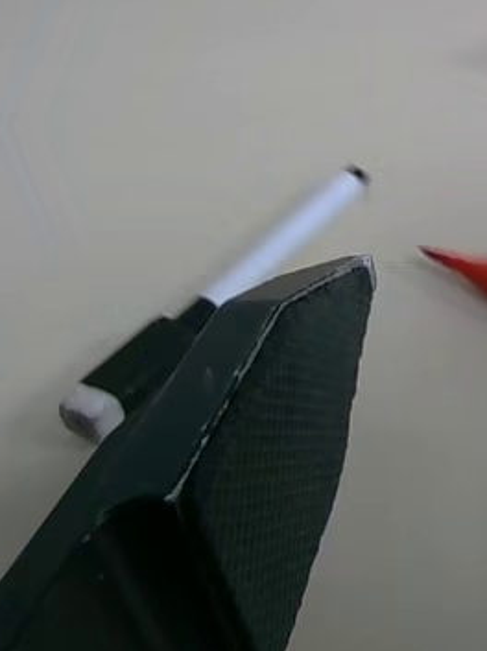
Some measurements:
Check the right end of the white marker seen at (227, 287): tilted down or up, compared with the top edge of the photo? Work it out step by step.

Ends: right (365, 173); left (64, 423)
Result: Up.

